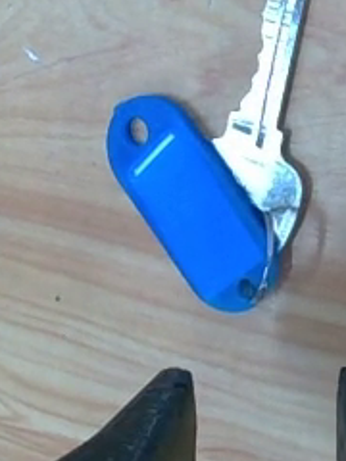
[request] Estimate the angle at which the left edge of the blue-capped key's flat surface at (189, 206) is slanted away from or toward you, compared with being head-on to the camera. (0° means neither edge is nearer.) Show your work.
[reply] Normal (right, down, forward): (-0.53, 0.15, -0.83)
Result: away from me by 31 degrees
